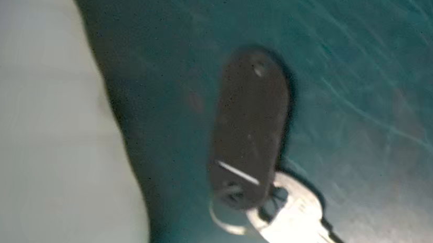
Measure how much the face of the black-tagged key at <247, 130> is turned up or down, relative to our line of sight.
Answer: down by 4 deg
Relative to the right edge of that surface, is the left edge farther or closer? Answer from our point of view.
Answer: farther
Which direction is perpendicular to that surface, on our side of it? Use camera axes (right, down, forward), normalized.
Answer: [-0.66, 0.05, -0.75]
